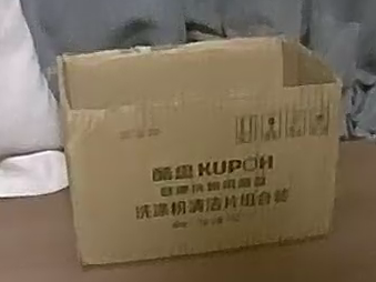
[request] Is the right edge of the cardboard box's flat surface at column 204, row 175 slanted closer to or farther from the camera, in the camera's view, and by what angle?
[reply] Farther by 13 degrees
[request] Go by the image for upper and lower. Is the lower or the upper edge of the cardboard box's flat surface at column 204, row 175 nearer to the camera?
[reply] Upper
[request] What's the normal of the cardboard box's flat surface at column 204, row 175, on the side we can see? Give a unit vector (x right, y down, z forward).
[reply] x=0.18, y=0.44, z=-0.88
